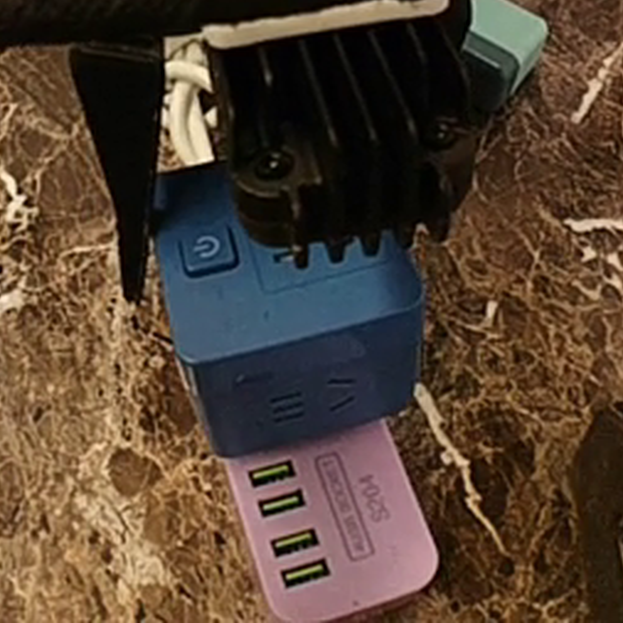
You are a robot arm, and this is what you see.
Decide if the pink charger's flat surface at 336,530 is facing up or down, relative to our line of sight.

up

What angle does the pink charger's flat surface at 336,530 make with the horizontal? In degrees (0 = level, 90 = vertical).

2°

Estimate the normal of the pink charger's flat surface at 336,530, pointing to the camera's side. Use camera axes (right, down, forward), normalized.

x=0.06, y=-0.42, z=-0.91

